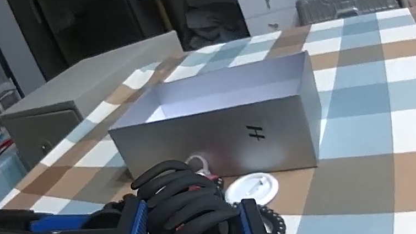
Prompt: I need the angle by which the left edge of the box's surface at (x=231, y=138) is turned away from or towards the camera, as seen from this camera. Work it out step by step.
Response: Normal (right, down, forward): (-0.33, 0.48, -0.81)
Result: away from the camera by 19°

